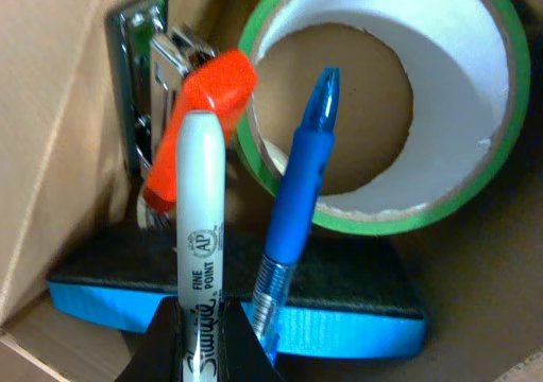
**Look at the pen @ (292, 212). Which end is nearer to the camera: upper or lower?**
Upper

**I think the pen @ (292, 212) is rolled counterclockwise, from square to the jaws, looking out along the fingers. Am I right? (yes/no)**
No

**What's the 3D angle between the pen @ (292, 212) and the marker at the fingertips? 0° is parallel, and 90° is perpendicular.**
10°

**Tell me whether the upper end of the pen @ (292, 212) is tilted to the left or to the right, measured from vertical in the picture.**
Right

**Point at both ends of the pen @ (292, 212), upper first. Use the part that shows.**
(331, 67) and (253, 356)

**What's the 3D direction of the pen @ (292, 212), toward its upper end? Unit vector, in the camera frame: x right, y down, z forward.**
[0.22, -0.93, -0.30]

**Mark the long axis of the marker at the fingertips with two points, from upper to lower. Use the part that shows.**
(198, 111) and (202, 381)

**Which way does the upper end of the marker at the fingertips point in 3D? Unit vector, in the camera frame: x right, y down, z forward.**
[0.06, -0.94, -0.33]

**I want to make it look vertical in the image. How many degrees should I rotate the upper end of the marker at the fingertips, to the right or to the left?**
Turn it right by 1°

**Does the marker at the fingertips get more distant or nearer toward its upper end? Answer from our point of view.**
Nearer

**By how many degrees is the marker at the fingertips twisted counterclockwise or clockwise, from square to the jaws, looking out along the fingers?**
CCW by 1°

